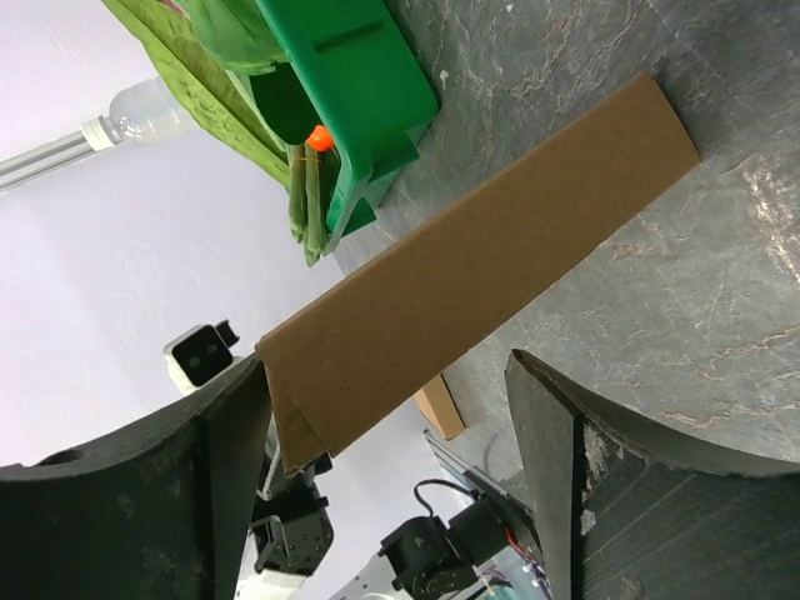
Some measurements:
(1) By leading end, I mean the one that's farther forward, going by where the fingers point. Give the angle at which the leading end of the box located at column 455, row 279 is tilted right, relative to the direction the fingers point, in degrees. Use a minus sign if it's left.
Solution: 54
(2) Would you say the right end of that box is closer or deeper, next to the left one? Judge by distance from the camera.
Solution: Deeper.
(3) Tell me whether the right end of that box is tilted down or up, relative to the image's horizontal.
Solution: Up.
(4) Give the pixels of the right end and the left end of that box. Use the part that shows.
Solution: column 675, row 107 and column 259, row 432
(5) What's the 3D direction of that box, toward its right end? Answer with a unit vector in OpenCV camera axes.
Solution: (0.78, -0.60, 0.19)
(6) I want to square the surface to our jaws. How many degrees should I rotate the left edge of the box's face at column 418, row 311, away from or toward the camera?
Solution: Turn it 10° away from the camera.
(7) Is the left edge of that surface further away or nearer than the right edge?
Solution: Nearer.
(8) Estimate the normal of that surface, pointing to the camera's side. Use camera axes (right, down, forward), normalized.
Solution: (0.19, -0.05, -0.98)
